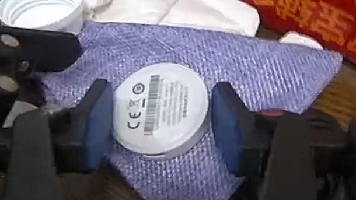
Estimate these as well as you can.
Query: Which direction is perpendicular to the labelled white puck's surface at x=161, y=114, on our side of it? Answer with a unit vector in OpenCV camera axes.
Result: x=-0.14, y=-0.51, z=-0.85
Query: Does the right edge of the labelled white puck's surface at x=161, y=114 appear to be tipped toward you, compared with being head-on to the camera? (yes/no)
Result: Yes
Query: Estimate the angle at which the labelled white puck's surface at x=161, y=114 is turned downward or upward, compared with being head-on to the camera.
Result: 29 degrees up
